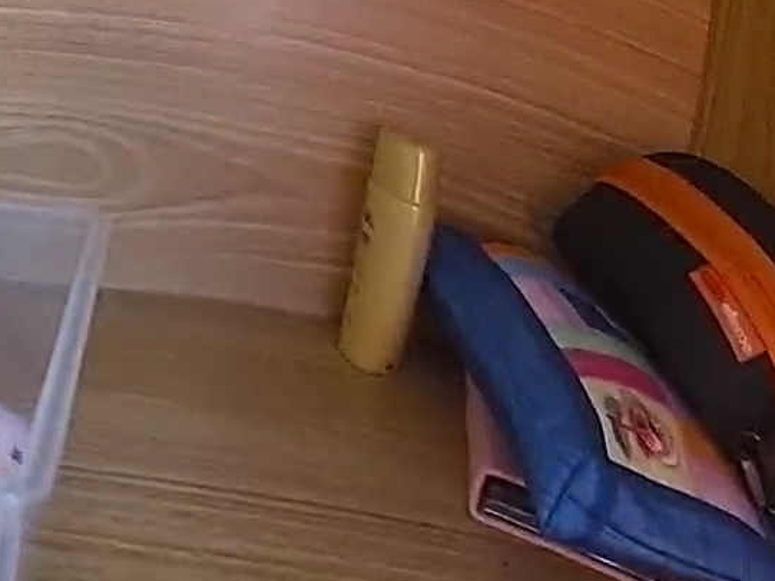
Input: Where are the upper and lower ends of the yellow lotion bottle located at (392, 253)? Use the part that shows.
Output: (411, 135) and (367, 371)
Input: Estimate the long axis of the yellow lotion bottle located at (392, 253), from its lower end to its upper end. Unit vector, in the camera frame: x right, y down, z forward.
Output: [0.23, -0.92, -0.32]
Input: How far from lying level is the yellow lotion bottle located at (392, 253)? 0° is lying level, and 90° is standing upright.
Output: 88°
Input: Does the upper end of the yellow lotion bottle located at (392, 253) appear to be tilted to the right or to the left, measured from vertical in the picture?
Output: to the right
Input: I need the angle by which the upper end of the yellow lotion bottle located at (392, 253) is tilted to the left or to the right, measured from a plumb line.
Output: to the left by 1°
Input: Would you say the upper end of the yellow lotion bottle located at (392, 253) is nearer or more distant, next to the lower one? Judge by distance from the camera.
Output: nearer
